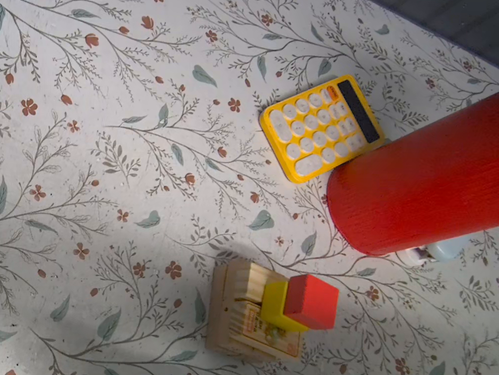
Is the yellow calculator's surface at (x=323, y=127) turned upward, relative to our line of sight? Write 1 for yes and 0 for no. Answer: 1
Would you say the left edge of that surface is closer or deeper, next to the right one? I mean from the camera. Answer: closer
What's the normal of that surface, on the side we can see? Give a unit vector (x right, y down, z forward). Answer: [0.65, -0.35, -0.67]
